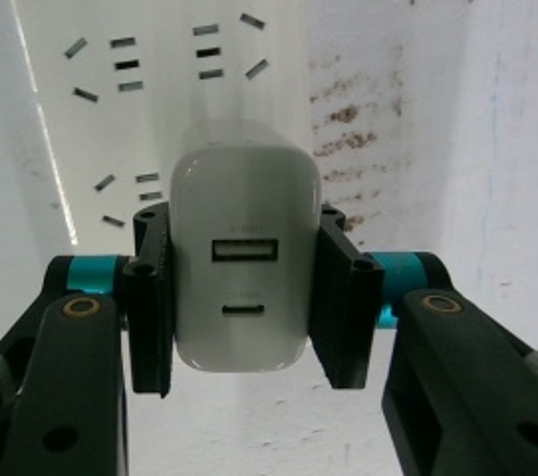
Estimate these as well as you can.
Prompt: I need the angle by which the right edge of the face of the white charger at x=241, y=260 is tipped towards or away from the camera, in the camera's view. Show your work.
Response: Normal (right, down, forward): (0.16, 0.28, -0.95)
Result: 6 degrees away.

